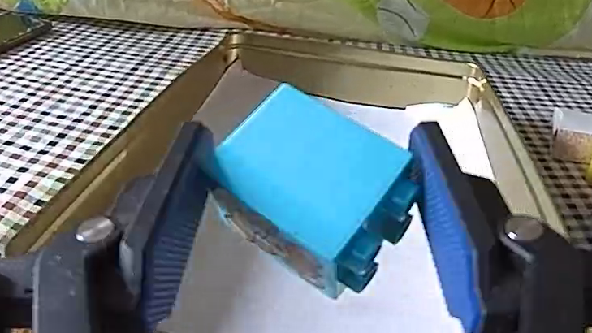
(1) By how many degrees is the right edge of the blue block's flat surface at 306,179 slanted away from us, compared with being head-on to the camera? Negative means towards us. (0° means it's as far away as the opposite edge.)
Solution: -6
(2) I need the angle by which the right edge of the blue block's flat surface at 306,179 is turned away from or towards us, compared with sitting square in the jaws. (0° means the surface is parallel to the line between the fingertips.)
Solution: towards us by 6°
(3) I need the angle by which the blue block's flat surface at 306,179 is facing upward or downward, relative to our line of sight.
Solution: upward by 29°
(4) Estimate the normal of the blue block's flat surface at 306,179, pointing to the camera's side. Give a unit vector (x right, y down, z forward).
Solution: [-0.10, -0.51, -0.85]
